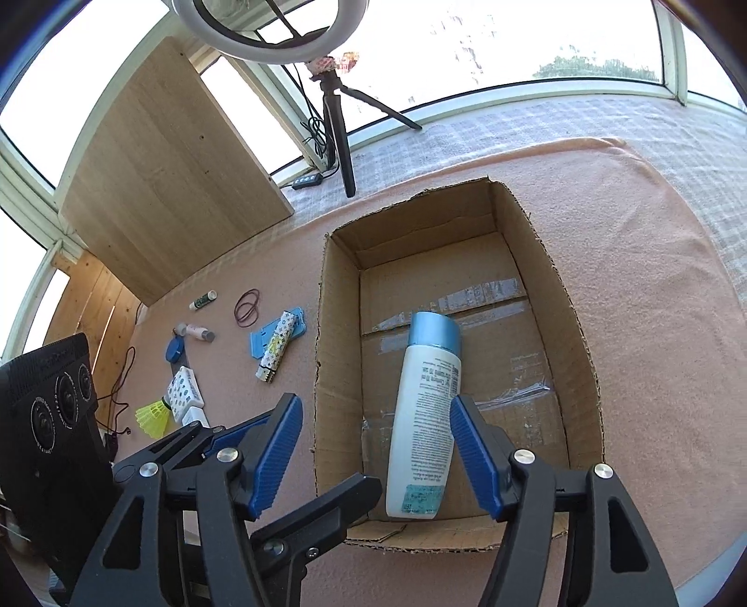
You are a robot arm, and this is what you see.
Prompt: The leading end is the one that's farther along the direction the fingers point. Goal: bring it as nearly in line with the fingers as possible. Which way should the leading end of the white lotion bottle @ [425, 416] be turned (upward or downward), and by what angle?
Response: turn it downward by 52°

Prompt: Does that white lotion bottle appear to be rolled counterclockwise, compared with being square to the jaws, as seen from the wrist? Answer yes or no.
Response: no

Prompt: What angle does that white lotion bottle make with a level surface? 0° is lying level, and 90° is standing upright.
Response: 2°

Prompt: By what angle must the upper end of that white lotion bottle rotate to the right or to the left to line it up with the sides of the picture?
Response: turn it to the left by 6°

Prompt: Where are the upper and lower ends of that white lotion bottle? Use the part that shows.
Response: [433, 312] and [411, 519]

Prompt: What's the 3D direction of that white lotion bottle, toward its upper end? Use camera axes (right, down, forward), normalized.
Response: x=0.14, y=-0.88, z=0.45

